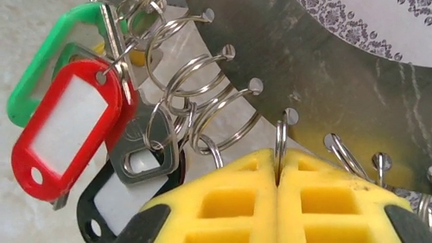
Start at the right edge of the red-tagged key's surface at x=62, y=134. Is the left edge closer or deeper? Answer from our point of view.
Deeper.
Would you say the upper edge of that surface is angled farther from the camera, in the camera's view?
No.
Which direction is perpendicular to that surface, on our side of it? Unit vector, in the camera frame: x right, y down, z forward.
x=-0.33, y=0.24, z=-0.91
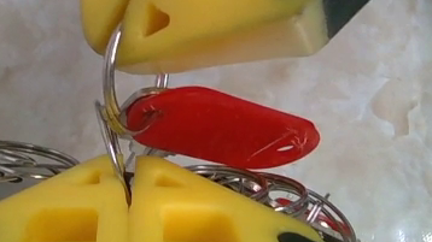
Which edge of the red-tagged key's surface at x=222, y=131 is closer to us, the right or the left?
Left.
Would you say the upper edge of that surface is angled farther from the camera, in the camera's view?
No.
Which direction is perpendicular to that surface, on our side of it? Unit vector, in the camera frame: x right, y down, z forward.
x=0.36, y=0.69, z=-0.63
